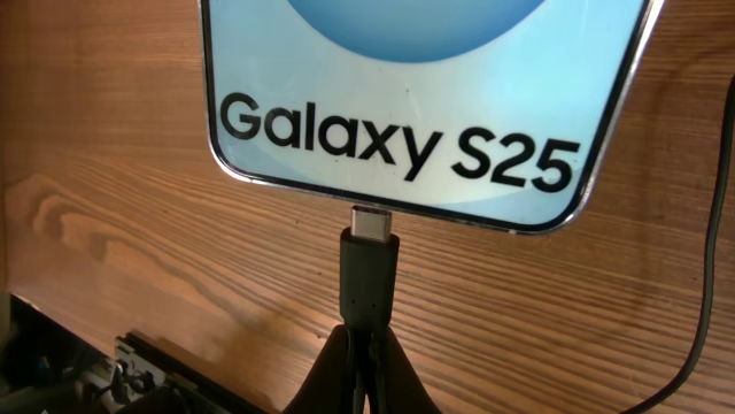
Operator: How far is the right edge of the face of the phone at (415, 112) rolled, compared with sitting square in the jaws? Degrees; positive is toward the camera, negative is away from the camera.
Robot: 15
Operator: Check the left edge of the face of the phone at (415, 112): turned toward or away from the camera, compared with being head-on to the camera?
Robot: away from the camera
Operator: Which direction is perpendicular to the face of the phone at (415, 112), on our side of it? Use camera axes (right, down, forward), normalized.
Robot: [-0.26, 0.32, -0.91]
